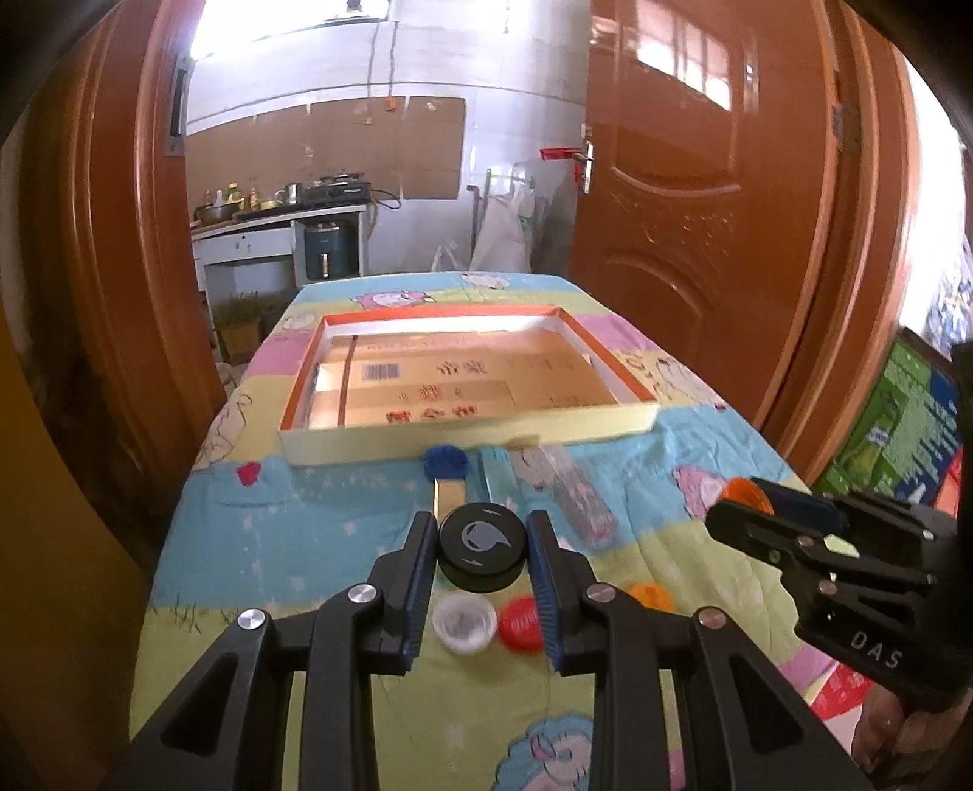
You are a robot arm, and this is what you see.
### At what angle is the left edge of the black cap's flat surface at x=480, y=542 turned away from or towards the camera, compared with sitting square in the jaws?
1° towards

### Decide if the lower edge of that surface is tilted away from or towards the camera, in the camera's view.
towards

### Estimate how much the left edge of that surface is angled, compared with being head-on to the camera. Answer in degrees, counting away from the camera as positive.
-2

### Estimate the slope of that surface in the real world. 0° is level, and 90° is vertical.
9°

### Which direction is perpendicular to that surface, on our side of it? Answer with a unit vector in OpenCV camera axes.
(0.04, -0.74, -0.67)

